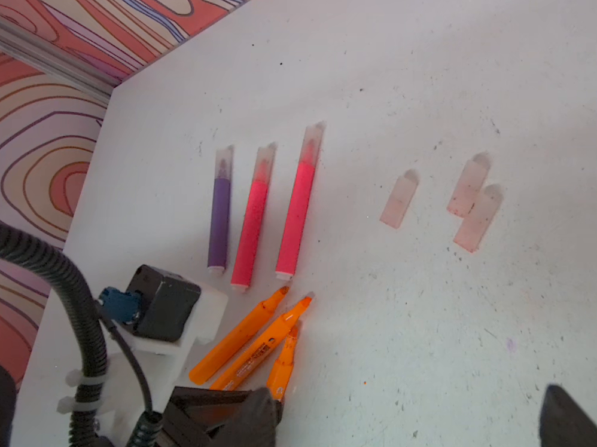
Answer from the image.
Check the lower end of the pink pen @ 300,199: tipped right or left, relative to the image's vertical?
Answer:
left
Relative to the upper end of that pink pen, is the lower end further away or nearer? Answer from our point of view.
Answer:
nearer
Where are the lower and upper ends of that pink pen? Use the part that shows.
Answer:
283,279 and 316,121
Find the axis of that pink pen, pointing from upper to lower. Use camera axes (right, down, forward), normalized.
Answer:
(-0.19, 0.96, -0.22)
